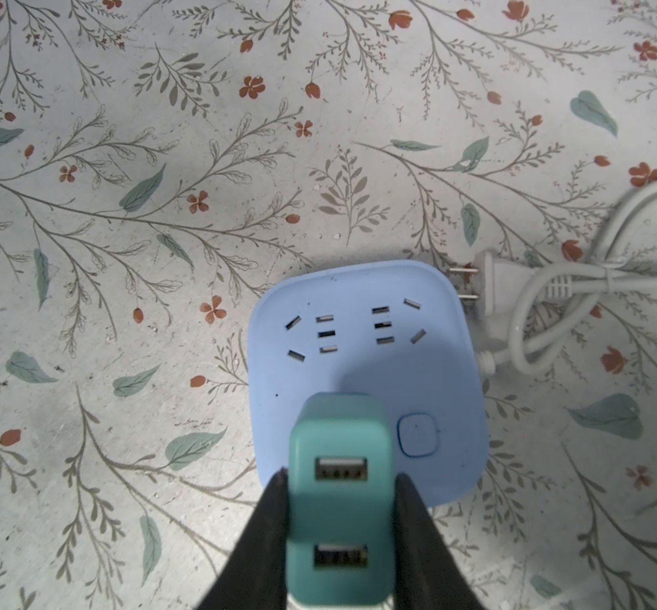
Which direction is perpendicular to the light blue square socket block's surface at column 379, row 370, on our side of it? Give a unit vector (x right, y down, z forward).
[-0.10, -0.23, -0.97]
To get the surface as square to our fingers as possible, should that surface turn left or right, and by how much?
turn it 6° right
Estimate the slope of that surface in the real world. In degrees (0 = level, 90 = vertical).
1°
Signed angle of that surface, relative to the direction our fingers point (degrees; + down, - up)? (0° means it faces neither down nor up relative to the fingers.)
-42
